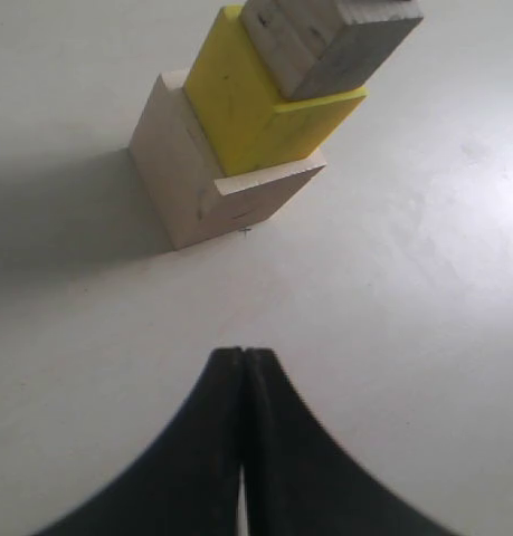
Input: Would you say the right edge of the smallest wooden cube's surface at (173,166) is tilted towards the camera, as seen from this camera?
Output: yes
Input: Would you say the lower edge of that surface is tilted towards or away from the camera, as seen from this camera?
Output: away from the camera
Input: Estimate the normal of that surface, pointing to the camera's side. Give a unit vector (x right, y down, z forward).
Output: x=-0.79, y=0.31, z=-0.54
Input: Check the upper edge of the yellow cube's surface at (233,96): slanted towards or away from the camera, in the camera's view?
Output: towards the camera
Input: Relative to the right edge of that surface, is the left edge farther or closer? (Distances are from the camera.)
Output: farther
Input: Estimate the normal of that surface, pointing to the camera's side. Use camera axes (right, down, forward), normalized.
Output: x=-0.78, y=0.30, z=-0.55
